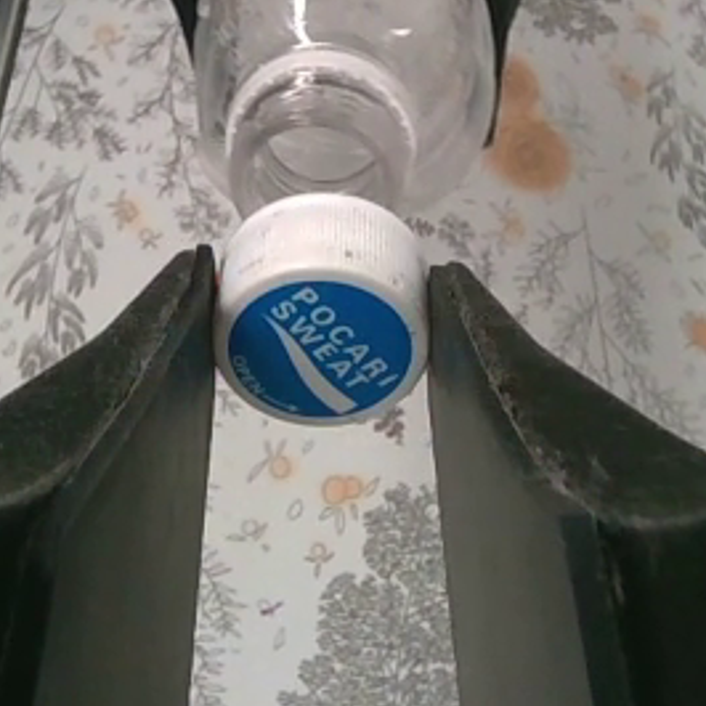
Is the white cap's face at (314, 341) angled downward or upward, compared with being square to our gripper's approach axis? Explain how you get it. Normal (right, down, forward): x=0.03, y=0.63, z=-0.78
Fingers: x=0.00, y=-0.87, z=0.49
Result: upward
